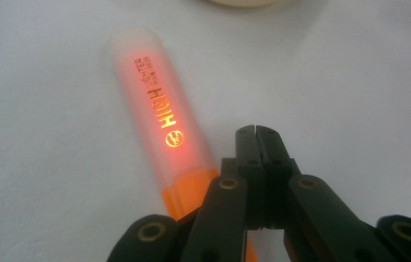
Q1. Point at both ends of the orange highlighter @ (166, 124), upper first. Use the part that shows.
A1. (127, 31) and (202, 208)

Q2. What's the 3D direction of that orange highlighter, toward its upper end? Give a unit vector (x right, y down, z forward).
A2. x=-0.40, y=-0.86, z=0.33

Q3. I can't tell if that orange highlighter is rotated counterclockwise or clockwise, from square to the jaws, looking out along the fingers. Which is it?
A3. Counterclockwise

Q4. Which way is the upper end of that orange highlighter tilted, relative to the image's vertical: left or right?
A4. Left

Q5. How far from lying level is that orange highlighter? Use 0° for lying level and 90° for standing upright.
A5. 0°

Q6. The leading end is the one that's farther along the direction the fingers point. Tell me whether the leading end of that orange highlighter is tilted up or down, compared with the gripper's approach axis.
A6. Up

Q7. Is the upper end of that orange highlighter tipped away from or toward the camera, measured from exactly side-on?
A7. Away

